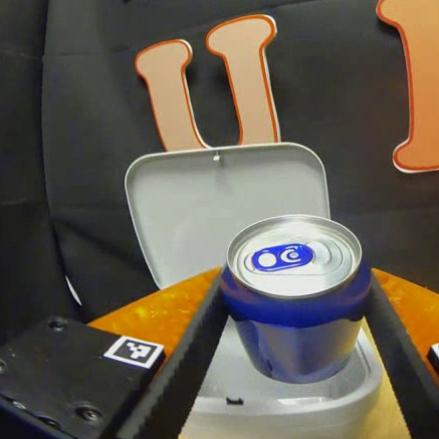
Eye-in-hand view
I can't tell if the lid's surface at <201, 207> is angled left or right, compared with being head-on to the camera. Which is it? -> Left
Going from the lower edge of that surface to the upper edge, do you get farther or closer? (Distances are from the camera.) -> Closer
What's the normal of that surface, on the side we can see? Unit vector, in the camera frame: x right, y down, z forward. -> x=-0.10, y=0.42, z=-0.90
